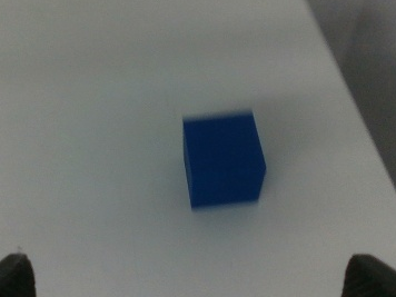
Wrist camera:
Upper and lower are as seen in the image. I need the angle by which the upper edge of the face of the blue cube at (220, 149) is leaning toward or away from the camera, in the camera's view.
35 degrees away
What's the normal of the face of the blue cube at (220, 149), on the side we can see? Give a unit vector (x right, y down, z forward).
[-0.02, -0.58, -0.82]
